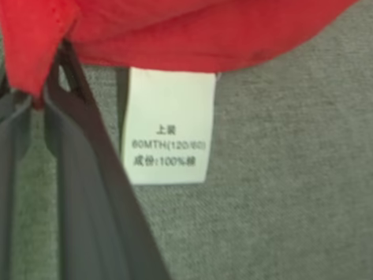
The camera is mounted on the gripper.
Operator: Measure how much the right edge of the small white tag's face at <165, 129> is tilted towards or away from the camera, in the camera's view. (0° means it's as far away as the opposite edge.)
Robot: 32 deg away
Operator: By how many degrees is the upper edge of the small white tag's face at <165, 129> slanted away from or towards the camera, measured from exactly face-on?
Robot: 4 deg towards
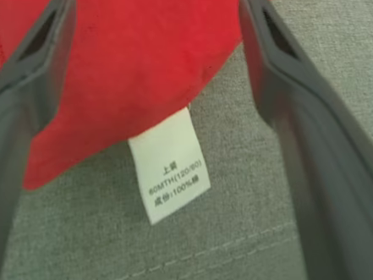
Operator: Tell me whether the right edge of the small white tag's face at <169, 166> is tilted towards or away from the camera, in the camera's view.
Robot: away
